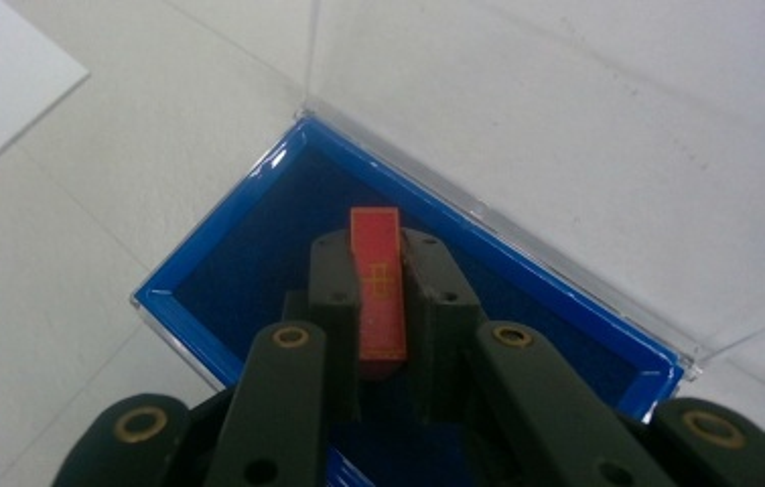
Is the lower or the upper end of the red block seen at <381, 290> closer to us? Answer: Lower
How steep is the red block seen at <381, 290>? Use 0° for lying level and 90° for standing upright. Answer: 5°
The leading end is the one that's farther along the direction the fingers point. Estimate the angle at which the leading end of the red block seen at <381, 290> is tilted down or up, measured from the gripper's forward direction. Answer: 47° up
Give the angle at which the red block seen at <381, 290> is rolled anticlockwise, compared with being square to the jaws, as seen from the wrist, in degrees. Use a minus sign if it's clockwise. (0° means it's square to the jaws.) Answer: 1
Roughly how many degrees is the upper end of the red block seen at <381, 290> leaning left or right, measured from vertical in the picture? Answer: 3° left
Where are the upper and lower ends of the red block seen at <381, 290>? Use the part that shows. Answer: <376, 206> and <385, 378>
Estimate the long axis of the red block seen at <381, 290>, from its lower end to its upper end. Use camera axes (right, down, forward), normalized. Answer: [-0.05, -0.91, 0.42]
